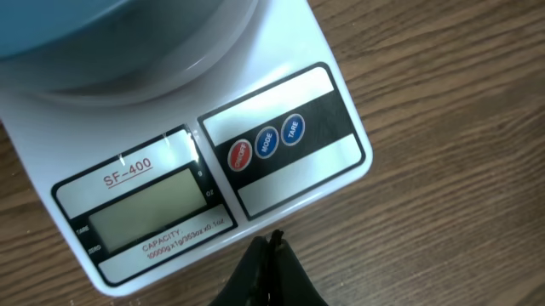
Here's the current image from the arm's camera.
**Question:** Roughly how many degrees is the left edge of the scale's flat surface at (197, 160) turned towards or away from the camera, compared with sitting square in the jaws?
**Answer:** towards by 7°

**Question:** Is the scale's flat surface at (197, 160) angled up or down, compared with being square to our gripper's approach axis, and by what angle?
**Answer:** up by 22°

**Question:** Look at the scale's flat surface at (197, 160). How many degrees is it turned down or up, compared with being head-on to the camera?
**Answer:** down by 5°

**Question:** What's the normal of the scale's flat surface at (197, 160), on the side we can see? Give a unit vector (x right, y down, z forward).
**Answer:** (0.13, 0.06, -0.99)

